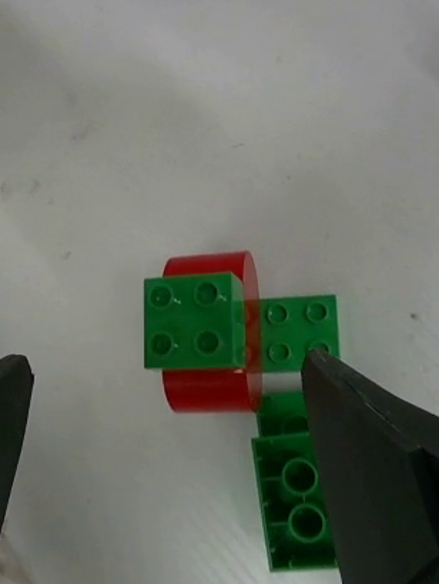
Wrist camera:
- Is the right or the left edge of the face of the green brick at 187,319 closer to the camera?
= right
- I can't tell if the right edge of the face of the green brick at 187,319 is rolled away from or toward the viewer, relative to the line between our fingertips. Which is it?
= toward
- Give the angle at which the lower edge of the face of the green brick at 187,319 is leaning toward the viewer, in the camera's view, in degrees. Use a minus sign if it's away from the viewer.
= 5
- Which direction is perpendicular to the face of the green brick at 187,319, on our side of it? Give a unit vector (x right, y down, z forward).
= x=-0.23, y=-0.14, z=-0.96
